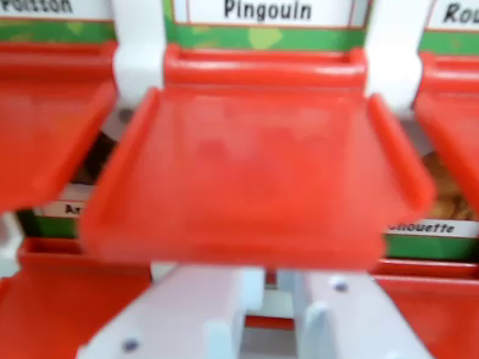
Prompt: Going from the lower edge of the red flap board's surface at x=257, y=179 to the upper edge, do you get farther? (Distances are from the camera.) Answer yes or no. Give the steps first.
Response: Normal (right, down, forward): x=0.02, y=-0.83, z=-0.56
Result: Yes

